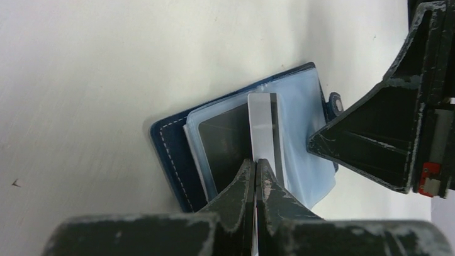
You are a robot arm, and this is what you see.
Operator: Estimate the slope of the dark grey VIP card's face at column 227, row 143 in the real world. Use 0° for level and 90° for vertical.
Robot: 2 degrees.
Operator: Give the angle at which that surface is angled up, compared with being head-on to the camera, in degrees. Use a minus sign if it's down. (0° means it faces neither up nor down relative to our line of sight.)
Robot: 6
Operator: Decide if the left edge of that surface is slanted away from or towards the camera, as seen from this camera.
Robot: Towards the camera.
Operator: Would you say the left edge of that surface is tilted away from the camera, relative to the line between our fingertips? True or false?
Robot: False.
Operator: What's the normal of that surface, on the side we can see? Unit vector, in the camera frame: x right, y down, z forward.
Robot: x=0.67, y=-0.12, z=-0.73
